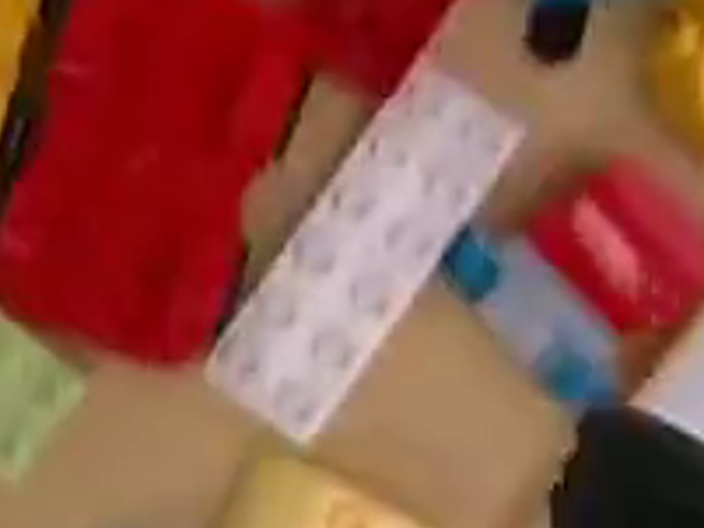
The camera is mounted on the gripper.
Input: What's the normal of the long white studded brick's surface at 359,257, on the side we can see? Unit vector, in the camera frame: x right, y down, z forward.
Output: x=0.12, y=0.06, z=-0.99
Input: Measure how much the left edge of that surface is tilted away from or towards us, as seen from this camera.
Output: towards by 7 deg
